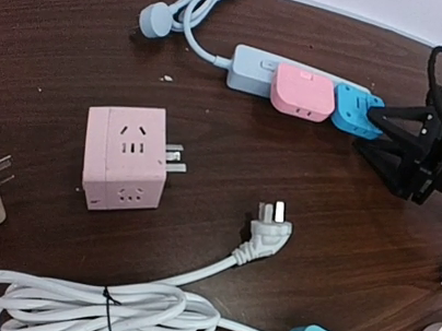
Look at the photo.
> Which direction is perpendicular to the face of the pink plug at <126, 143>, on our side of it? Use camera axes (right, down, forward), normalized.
x=0.27, y=-0.45, z=-0.85
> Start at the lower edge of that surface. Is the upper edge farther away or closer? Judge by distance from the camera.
farther away
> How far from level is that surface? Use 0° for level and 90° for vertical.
1°
